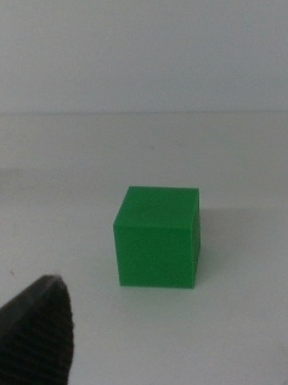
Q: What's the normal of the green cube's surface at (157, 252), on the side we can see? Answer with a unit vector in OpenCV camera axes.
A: (-0.16, 0.56, -0.81)
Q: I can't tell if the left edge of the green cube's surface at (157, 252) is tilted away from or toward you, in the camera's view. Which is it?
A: Away
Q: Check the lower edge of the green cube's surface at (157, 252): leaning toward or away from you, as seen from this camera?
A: Away
